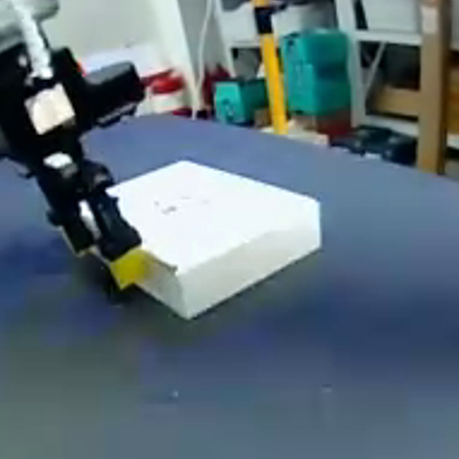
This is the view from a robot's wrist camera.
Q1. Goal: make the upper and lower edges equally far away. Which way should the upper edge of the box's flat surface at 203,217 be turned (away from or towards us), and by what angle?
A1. Turn it towards us by 65°.

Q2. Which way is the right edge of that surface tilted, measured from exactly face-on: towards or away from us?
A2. Towards us.

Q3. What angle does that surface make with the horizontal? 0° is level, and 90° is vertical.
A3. 1°.

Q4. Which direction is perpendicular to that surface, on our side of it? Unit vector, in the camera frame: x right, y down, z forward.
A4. [-0.12, -0.89, -0.44]

